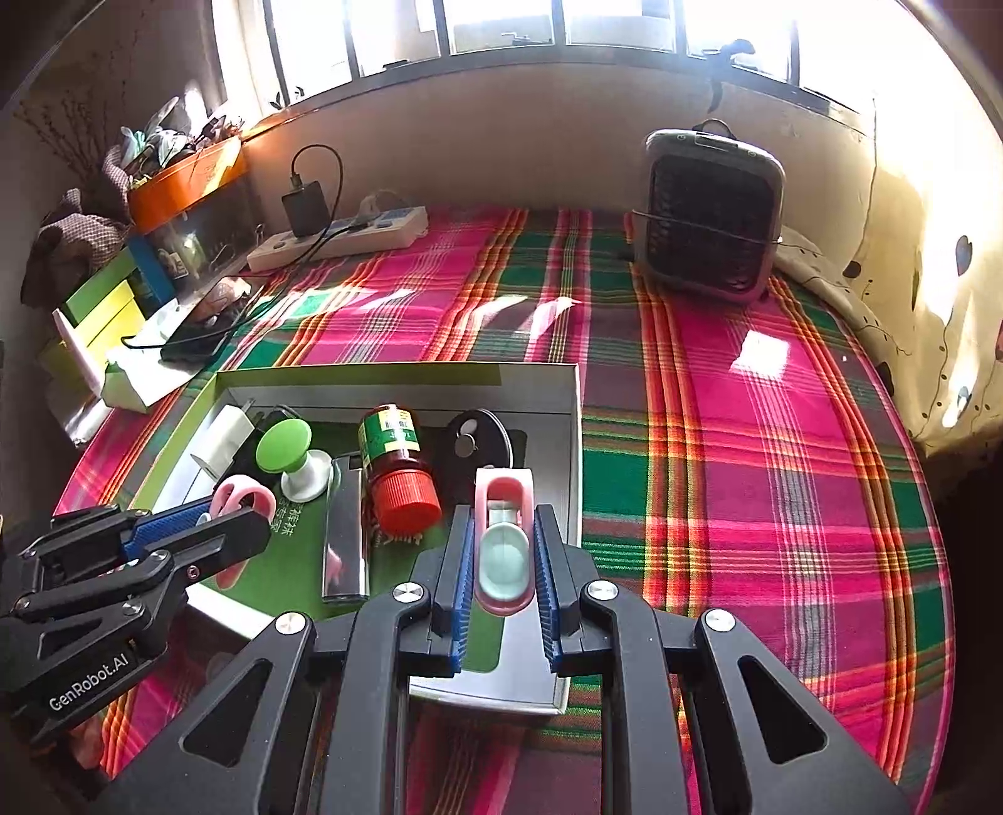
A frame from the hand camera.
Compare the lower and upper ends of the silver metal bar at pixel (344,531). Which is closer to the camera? the lower end
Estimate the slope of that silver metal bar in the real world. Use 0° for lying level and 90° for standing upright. 0°
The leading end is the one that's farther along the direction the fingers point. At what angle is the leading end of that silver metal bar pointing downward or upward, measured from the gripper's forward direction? upward by 33°
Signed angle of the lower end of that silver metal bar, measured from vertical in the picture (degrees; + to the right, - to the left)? 0
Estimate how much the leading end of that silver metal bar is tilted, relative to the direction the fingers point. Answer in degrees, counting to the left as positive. 14
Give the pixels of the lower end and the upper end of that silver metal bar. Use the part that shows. (346,604) and (347,457)
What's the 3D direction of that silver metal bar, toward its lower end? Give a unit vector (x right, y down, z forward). (0.20, 0.71, -0.68)
